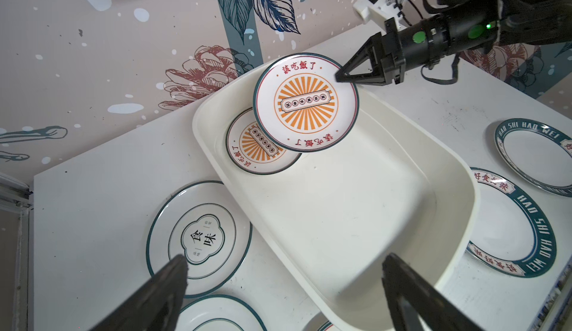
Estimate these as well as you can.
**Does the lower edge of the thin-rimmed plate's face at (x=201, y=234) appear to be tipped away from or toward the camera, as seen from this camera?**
toward

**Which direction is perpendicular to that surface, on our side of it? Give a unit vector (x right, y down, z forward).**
(-0.02, -0.45, -0.89)

